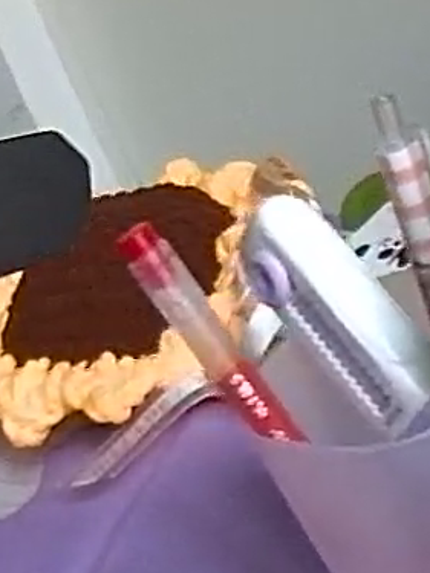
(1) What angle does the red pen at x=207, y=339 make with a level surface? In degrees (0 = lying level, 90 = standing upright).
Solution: 80 degrees
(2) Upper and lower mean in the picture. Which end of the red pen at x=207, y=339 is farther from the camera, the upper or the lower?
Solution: the lower end
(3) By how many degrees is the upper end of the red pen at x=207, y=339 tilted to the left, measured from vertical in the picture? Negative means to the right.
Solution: 36
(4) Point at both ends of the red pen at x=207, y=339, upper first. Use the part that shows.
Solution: x=128, y=229 and x=289, y=448
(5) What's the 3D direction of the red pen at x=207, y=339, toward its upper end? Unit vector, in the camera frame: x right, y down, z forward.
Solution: [-0.57, -0.78, -0.26]
